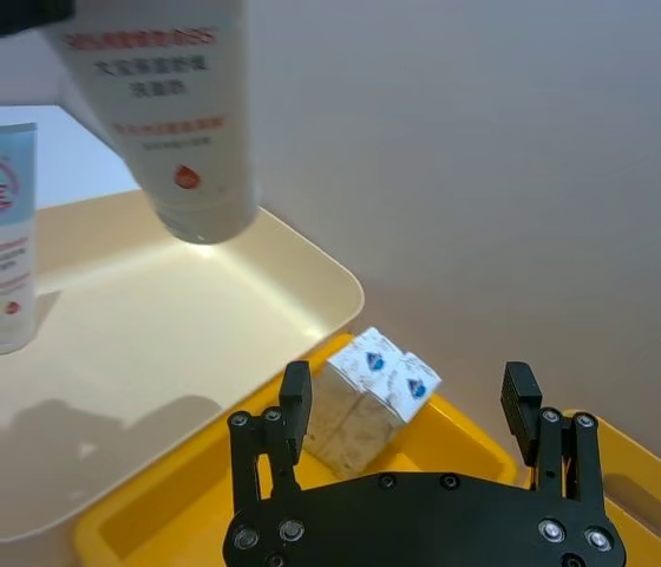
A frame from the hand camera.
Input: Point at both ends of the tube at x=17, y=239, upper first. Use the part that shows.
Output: x=16, y=121 and x=18, y=353
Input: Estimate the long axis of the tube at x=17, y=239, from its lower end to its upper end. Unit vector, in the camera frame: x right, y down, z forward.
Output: [0.26, -0.87, -0.42]
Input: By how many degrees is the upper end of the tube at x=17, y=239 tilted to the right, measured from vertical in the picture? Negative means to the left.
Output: 0
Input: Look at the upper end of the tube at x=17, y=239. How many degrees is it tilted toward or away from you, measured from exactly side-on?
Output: 26 degrees toward
